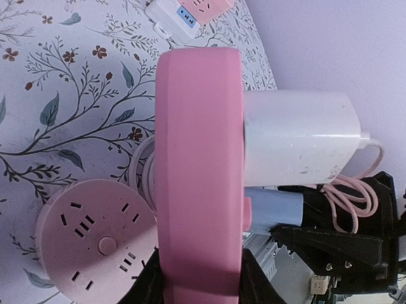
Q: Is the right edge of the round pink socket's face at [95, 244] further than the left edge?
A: Yep.
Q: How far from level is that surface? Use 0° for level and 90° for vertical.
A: 2°.
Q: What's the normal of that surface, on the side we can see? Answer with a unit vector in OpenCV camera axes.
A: x=0.76, y=-0.16, z=-0.63
